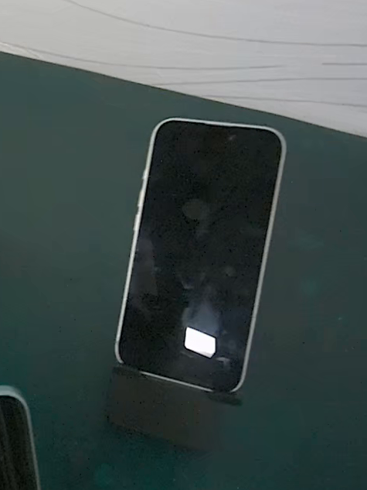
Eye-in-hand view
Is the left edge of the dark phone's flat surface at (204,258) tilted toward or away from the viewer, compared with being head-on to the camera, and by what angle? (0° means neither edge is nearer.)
toward by 5 degrees

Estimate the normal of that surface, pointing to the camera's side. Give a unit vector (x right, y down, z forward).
x=0.06, y=-0.01, z=-1.00

